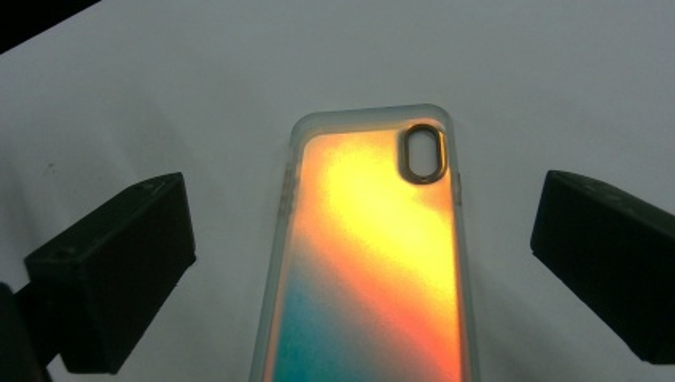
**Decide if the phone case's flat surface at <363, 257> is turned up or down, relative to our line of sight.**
Up.

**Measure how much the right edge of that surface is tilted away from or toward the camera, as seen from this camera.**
Toward the camera by 7 degrees.

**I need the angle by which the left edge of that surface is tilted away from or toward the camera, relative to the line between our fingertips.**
Away from the camera by 11 degrees.

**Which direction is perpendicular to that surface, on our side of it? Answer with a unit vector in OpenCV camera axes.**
(-0.17, -0.51, -0.84)

